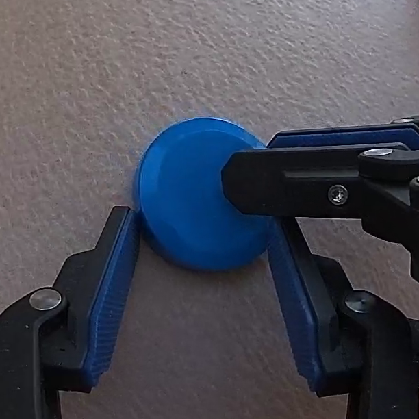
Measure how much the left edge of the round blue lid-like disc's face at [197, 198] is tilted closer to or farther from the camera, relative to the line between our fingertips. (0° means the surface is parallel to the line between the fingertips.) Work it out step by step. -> Normal (right, down, forward): [0.19, -0.09, -0.98]
Line between the fingertips: [1.00, 0.00, 0.03]
Result: 10 degrees closer.
